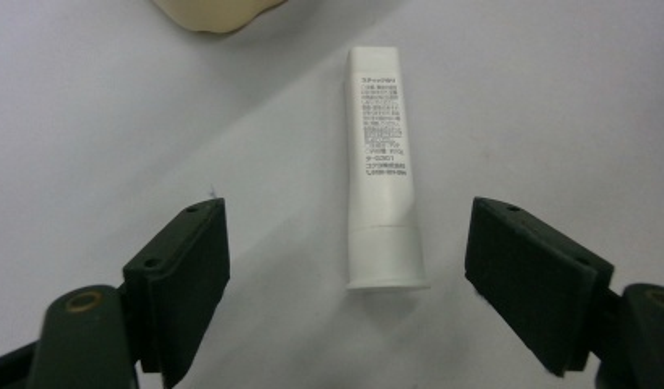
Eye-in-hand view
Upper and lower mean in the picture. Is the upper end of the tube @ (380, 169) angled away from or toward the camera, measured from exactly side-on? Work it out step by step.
Ends: upper (372, 45); lower (388, 289)
Axis, lower to upper (right, down, forward): [-0.02, -0.94, 0.33]
Result: away from the camera
